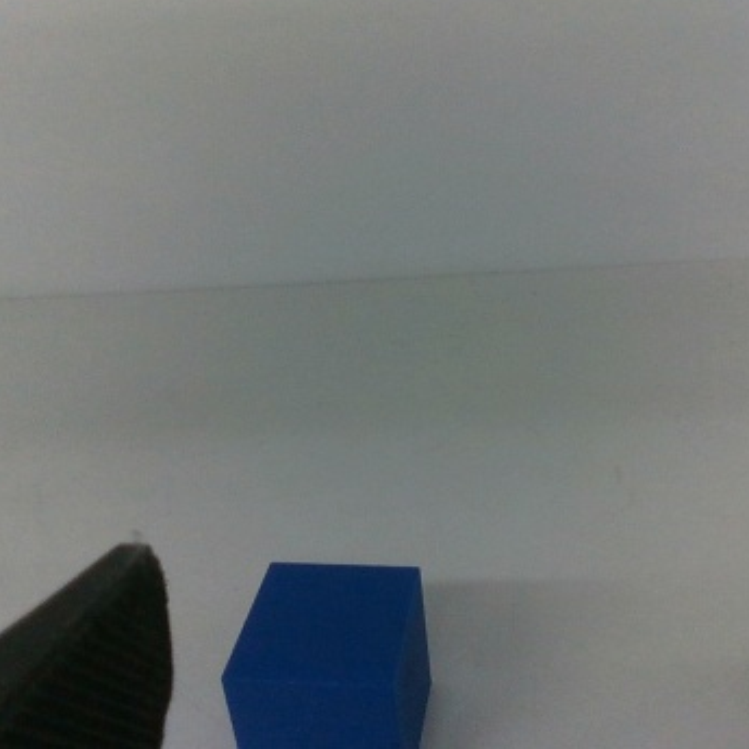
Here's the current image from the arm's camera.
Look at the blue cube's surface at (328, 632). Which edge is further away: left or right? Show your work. Normal (right, down, forward): (-0.10, -0.87, -0.49)
Result: the left edge
